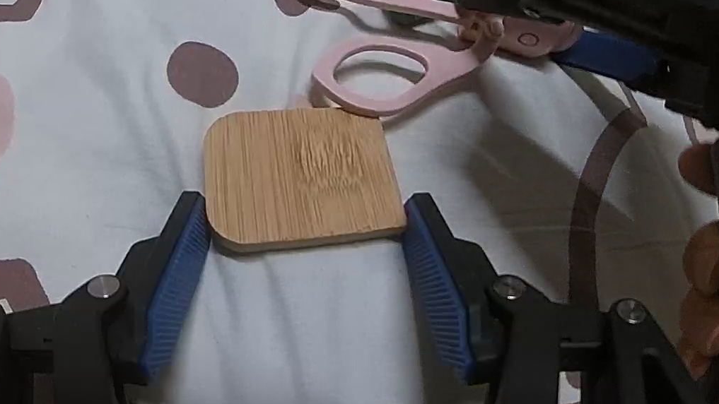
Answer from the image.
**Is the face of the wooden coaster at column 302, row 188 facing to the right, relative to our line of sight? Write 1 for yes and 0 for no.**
1

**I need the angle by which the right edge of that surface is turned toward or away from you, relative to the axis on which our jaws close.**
away by 6°

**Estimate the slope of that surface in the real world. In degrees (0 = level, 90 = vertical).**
2°

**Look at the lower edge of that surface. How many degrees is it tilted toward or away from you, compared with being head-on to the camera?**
toward by 27°

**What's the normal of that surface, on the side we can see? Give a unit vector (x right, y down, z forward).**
x=0.23, y=-0.43, z=-0.87

